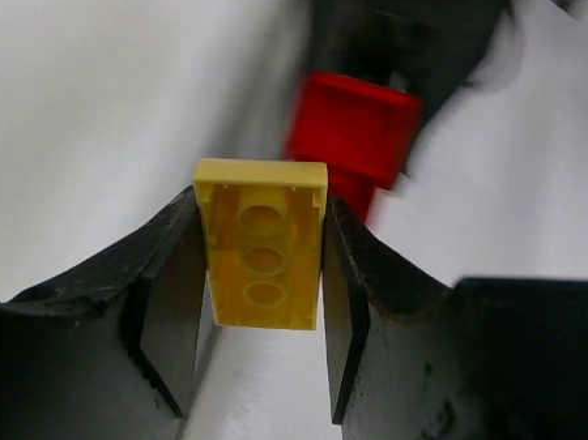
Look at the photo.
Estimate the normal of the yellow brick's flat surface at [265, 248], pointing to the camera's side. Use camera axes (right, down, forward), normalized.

(-0.04, 0.66, -0.75)

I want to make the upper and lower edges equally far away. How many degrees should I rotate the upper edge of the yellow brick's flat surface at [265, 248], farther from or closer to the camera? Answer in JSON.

{"turn": "farther", "degrees": 45}

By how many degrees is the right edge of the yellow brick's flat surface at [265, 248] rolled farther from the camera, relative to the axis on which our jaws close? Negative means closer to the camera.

-3

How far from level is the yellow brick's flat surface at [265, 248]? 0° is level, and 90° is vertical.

58°

